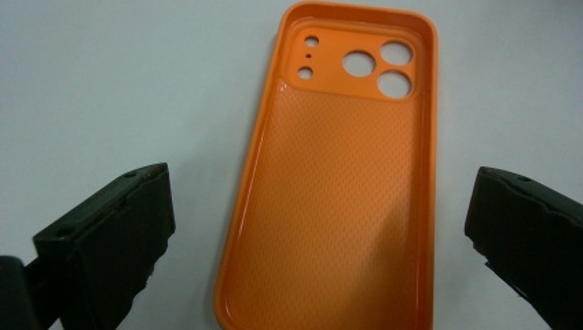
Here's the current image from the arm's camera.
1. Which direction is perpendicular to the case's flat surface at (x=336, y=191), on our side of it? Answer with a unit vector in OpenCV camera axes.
(-0.02, -0.37, -0.93)
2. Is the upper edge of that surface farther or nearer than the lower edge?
farther
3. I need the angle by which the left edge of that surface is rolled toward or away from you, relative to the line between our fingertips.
1° away from me
